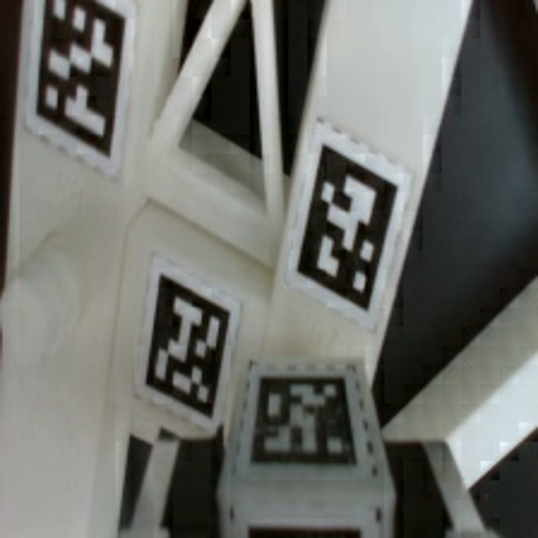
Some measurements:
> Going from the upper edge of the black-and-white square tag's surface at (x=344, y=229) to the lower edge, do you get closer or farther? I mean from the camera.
Farther
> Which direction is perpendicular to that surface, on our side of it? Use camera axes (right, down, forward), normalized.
x=-0.08, y=0.31, z=-0.95
